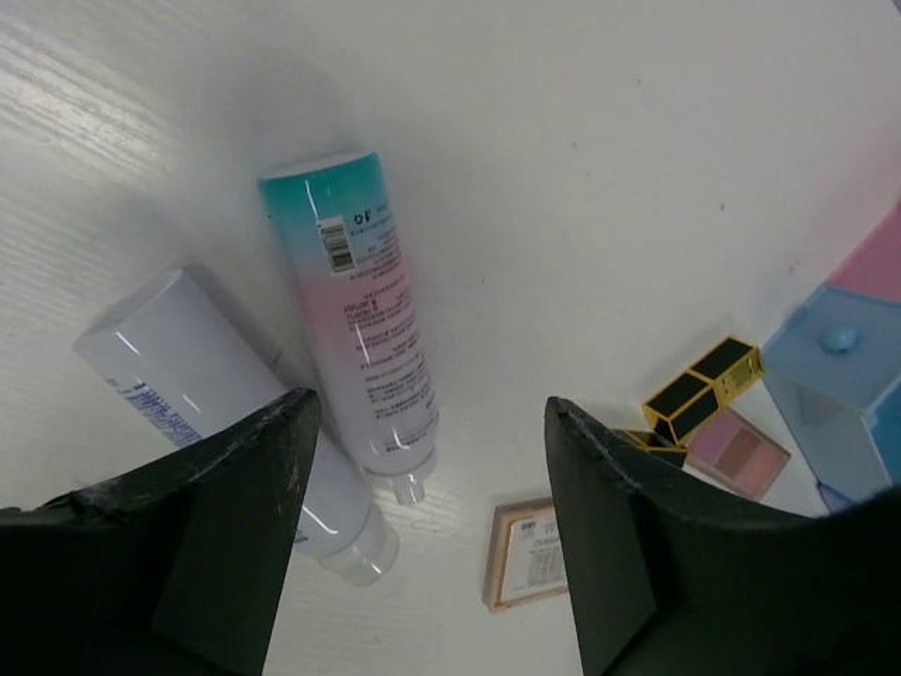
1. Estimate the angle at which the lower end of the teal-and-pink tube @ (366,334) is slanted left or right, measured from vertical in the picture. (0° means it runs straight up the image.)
17° right
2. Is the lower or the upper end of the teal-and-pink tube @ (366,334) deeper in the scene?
lower
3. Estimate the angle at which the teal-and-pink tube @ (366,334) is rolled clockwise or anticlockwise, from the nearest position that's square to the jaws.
13° anticlockwise
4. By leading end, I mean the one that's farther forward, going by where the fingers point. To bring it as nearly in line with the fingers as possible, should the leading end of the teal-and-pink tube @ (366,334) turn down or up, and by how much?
turn it 66° down
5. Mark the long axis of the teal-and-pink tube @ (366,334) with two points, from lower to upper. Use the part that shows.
(417,502) and (313,160)
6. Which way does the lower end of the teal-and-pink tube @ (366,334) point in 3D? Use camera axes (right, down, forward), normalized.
x=0.20, y=0.88, z=0.42
